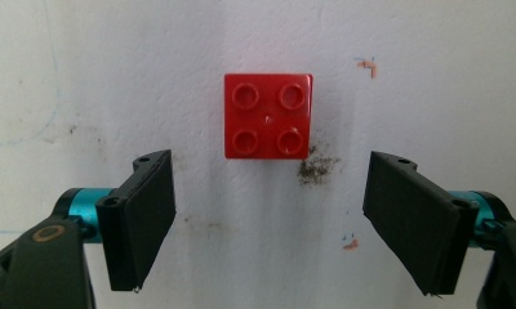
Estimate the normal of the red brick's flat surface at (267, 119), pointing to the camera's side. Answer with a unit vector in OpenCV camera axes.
x=0.06, y=0.23, z=-0.97
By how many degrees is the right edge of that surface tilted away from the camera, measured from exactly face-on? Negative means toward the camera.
6
